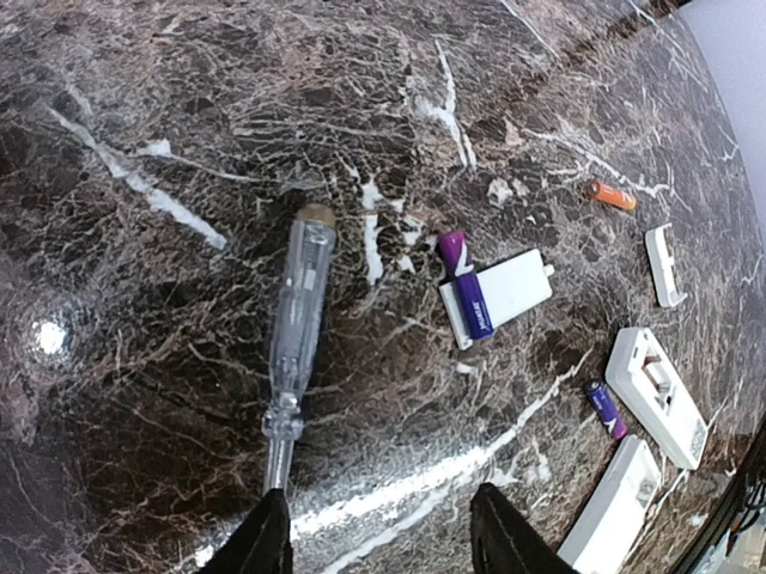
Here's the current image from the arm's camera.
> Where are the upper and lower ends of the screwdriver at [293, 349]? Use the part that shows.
[318, 204] and [273, 494]
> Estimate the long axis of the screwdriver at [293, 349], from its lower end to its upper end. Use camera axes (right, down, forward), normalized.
(0.16, -0.98, 0.09)
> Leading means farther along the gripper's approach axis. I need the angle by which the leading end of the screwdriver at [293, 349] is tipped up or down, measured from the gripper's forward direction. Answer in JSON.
{"direction": "up", "degrees": 61}
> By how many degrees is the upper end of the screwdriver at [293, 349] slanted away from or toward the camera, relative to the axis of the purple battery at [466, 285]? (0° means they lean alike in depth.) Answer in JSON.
{"direction": "away", "degrees": 1}
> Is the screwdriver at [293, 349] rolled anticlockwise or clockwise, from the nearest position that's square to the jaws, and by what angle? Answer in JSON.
{"direction": "clockwise", "degrees": 12}
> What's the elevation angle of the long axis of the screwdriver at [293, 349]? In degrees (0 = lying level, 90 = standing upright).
6°
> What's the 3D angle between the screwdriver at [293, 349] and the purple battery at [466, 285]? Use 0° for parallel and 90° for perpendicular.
29°
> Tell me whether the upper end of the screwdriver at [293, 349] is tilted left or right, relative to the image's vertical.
right
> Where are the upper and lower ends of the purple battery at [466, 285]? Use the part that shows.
[449, 233] and [483, 338]
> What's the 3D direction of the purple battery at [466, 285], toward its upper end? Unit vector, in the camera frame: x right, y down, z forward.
(-0.32, -0.95, -0.04)
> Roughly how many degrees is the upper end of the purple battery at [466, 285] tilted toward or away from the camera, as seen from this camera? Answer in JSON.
{"direction": "toward", "degrees": 6}
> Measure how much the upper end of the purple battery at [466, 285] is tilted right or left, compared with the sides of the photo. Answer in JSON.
{"direction": "left", "degrees": 18}
